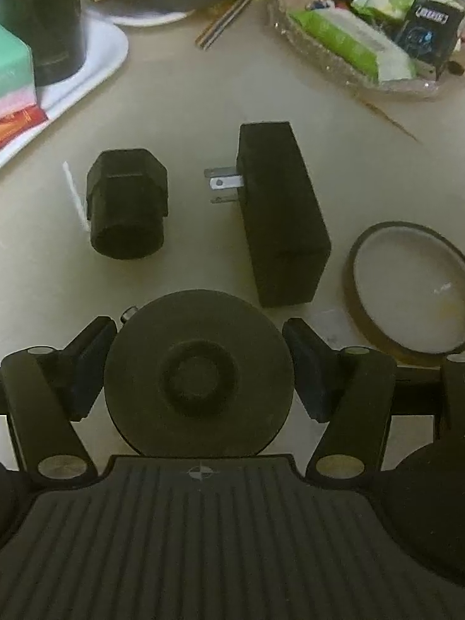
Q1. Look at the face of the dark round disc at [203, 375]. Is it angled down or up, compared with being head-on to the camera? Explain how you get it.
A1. Normal (right, down, forward): (-0.01, -0.31, -0.95)
Result: up

